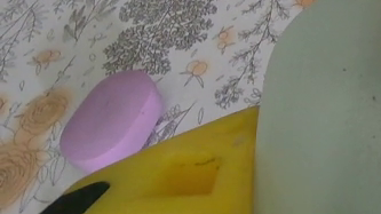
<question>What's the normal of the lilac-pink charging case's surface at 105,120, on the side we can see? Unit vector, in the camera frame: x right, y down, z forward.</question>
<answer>[-0.33, -0.50, -0.80]</answer>
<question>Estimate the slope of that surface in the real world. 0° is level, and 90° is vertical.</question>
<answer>2°.</answer>
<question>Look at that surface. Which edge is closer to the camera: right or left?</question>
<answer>Right.</answer>
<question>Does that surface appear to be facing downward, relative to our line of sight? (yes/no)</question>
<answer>No.</answer>
